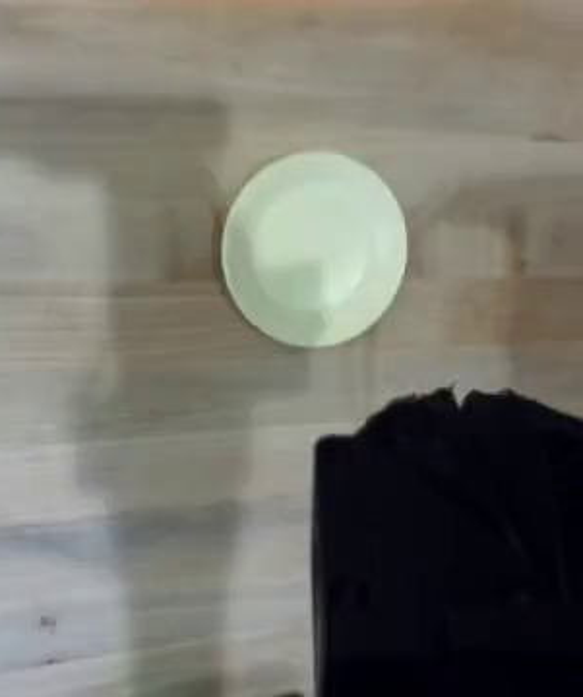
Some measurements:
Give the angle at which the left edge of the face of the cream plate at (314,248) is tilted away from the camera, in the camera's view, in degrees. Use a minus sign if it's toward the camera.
-19
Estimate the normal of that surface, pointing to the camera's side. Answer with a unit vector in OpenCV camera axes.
x=0.29, y=0.17, z=-0.94
